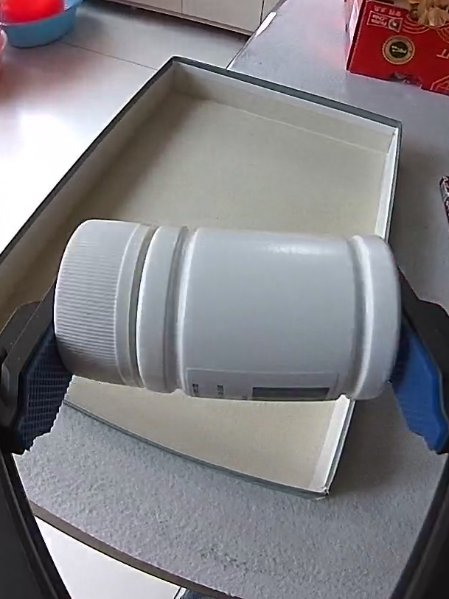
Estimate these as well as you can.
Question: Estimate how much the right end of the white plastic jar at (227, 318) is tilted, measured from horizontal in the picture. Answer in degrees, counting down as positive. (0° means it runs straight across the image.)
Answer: 4

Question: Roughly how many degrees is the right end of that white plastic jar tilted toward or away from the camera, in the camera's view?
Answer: toward by 3°

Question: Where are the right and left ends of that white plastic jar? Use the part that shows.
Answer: (401, 321) and (53, 298)

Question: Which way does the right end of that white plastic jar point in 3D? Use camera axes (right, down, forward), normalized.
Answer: x=1.00, y=0.07, z=-0.06

